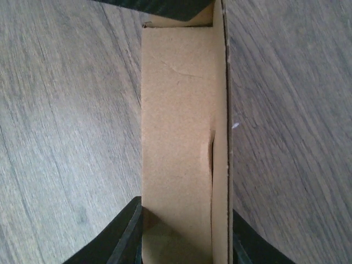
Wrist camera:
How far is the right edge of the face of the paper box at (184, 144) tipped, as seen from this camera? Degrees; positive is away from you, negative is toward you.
-1
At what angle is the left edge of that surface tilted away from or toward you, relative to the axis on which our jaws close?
away by 2 deg
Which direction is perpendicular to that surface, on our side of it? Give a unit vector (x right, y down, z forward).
(-0.05, -0.06, -1.00)
